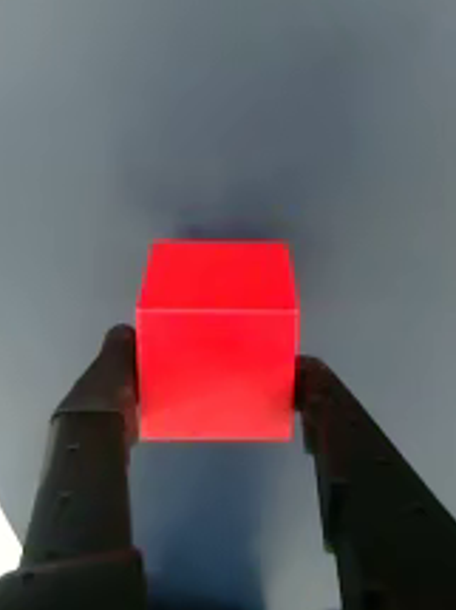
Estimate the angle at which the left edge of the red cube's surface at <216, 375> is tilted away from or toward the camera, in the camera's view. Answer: 2 degrees away.
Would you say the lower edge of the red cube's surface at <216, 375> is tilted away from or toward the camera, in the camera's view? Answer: Away.
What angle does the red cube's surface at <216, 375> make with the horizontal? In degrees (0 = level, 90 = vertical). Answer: 8 degrees.
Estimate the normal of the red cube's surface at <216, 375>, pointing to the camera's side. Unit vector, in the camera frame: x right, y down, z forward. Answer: x=-0.02, y=0.43, z=-0.90
